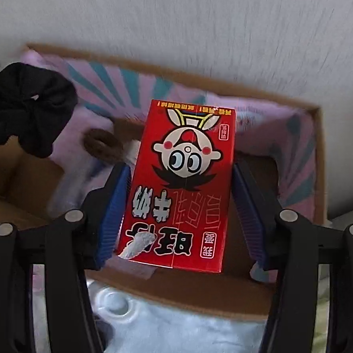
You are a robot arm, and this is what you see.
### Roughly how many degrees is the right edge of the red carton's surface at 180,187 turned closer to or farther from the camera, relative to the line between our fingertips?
closer by 1°

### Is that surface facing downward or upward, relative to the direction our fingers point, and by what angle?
up by 44°

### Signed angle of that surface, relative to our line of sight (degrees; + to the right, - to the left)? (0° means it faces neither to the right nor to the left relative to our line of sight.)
-1

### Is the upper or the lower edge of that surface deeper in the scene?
upper

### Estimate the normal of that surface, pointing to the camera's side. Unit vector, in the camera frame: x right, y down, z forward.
[-0.03, -0.22, -0.97]

